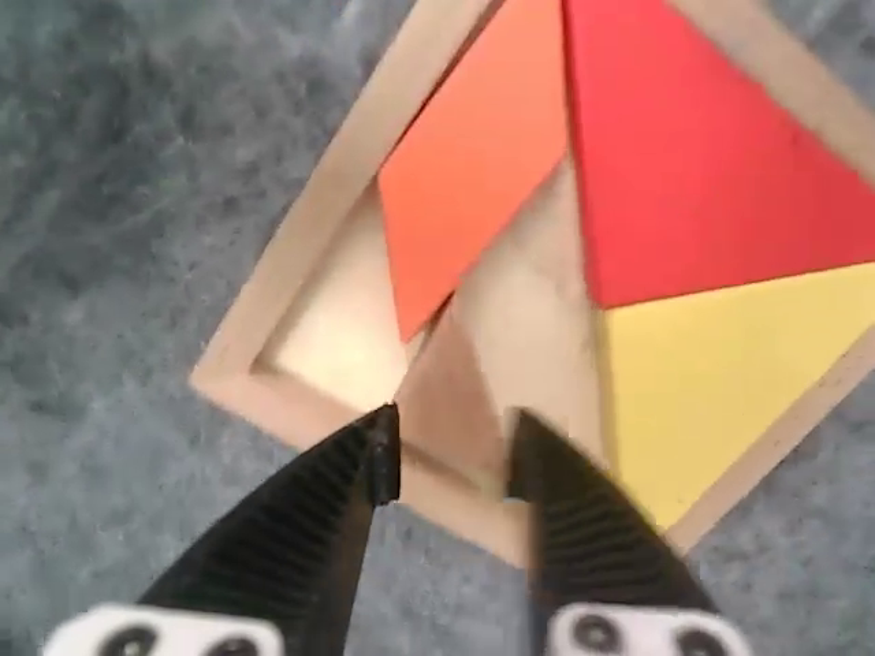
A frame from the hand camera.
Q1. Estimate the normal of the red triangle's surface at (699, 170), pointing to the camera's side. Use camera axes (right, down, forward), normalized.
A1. x=0.02, y=0.35, z=-0.94

